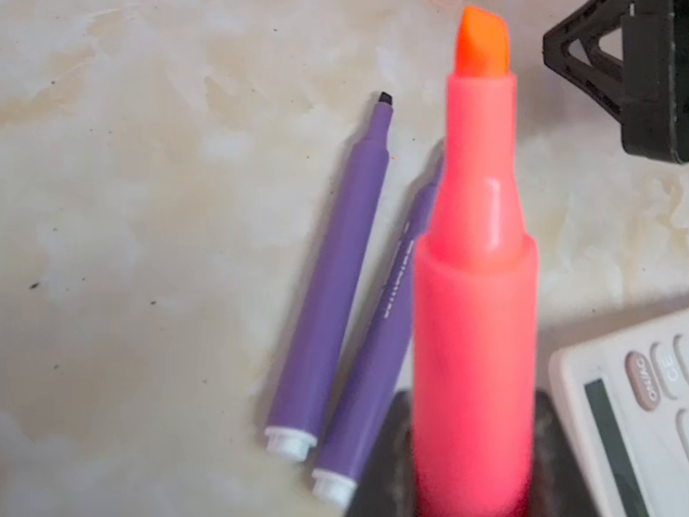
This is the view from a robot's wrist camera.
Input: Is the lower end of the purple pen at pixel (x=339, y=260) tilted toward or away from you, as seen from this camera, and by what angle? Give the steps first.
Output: Ends: lower (x=286, y=459); upper (x=383, y=92)
Axis, upper to lower (right, down, forward): (-0.23, 0.91, -0.36)
Result: 22 degrees toward.
